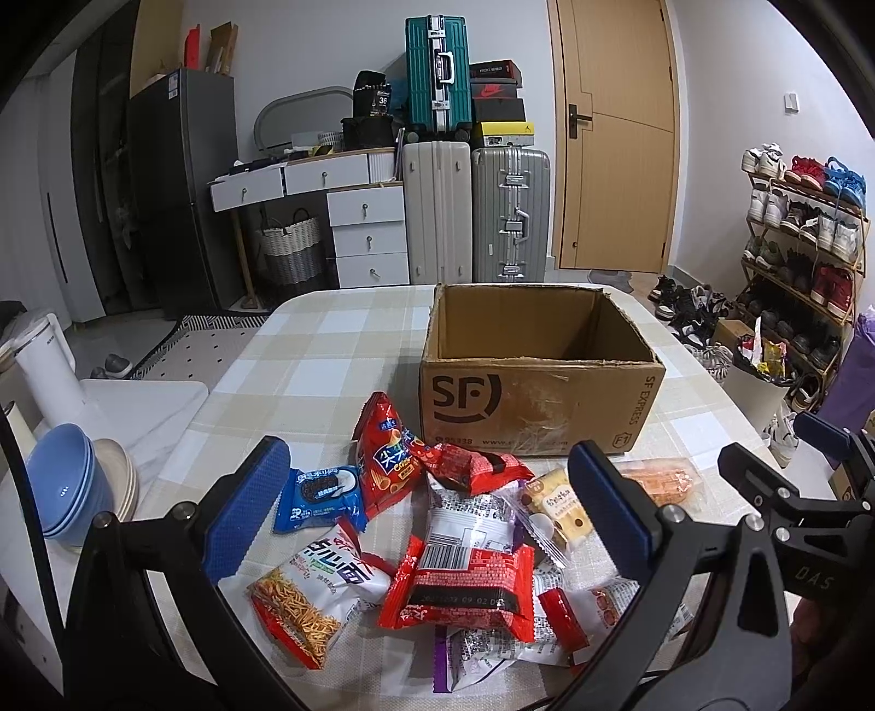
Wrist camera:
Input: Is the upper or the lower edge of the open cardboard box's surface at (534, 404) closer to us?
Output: upper
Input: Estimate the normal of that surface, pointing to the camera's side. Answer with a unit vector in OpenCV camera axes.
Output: (-0.15, 0.51, -0.85)
